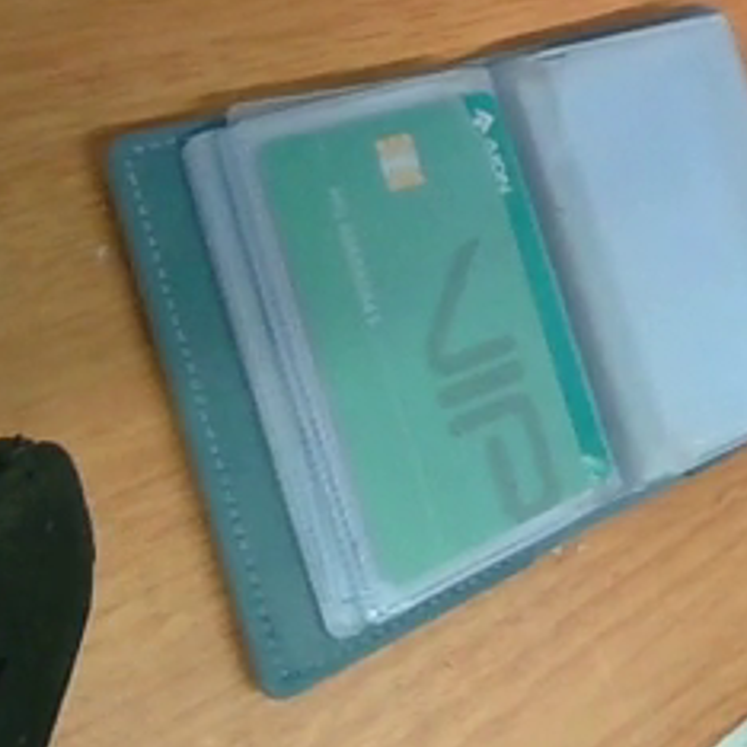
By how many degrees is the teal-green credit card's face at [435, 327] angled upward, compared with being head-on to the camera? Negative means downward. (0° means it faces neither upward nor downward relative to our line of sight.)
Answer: 4
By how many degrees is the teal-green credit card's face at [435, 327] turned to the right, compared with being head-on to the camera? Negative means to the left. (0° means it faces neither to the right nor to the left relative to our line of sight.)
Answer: 25
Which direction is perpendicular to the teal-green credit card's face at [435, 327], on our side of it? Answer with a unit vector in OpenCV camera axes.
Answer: x=0.37, y=-0.04, z=-0.93
